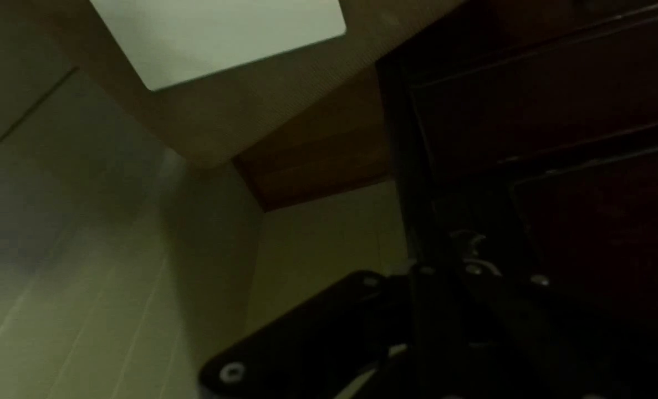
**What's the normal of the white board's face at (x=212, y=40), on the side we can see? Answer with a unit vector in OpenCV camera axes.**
[-0.04, 0.66, -0.75]

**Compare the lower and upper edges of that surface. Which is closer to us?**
Upper.

